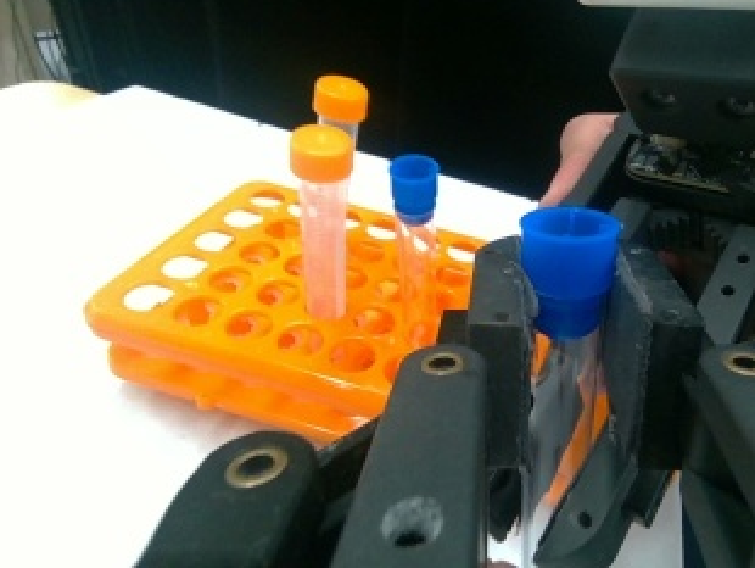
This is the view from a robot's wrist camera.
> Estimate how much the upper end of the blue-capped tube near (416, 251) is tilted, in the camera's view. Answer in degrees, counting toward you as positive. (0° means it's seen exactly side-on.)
48
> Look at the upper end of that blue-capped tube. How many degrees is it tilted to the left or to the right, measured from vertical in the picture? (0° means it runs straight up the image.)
0 deg
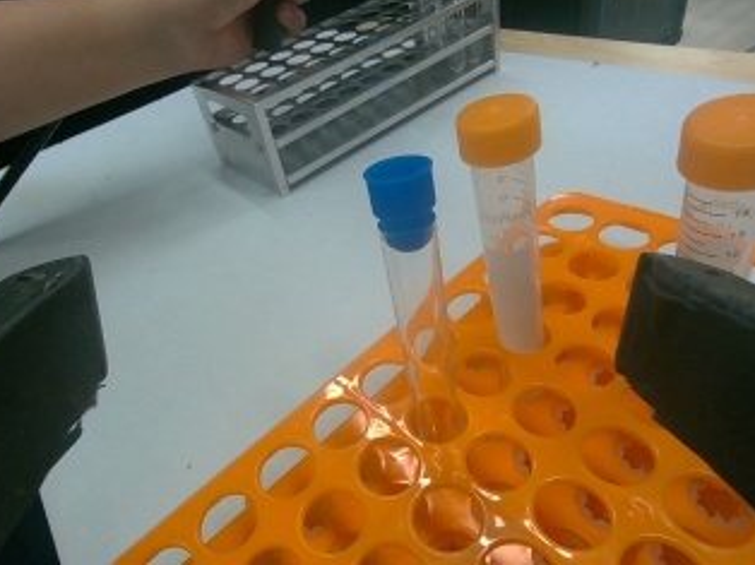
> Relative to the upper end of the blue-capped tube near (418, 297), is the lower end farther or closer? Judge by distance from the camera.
farther
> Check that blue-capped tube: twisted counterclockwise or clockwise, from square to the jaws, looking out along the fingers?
CCW
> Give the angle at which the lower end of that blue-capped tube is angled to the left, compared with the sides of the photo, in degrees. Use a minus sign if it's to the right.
-9
